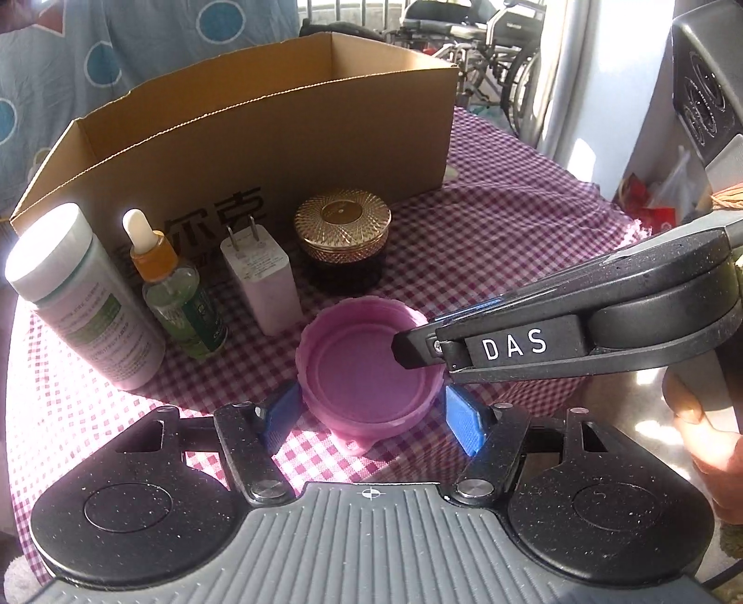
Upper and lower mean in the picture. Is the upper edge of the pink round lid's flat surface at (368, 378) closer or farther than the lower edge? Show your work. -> Normal (right, down, forward): [0.00, -0.57, -0.82]
Result: farther
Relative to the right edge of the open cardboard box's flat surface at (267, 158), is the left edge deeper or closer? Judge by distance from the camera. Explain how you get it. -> Normal (right, down, forward): [0.51, 0.69, -0.52]
Result: closer
